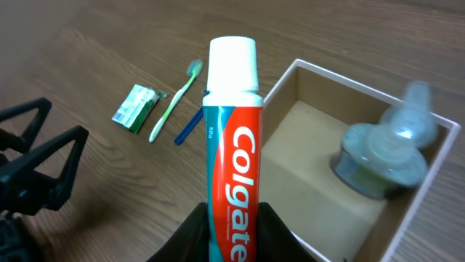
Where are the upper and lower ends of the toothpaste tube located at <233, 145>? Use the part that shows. <233, 36> and <232, 261>
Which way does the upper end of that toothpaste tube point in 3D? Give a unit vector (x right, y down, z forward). x=0.01, y=-1.00, z=0.01
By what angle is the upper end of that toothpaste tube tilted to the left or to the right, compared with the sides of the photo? 0 deg
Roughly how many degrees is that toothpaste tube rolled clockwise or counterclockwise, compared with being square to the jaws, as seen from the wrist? 0 deg
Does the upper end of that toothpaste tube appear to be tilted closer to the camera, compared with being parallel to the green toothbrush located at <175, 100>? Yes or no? Yes
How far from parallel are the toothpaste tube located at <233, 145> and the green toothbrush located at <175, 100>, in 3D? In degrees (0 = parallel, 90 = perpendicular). 33 deg
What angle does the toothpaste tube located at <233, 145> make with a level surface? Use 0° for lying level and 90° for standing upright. 24 deg
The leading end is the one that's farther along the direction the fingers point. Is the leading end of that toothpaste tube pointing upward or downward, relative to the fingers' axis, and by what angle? 65 deg up
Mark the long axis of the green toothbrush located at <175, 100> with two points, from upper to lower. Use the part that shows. <202, 61> and <148, 141>
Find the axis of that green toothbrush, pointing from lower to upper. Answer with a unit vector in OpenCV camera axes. x=0.48, y=-0.84, z=0.27
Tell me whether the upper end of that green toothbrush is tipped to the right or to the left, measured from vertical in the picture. Right
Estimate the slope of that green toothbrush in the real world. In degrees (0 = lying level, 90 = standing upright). 0 deg
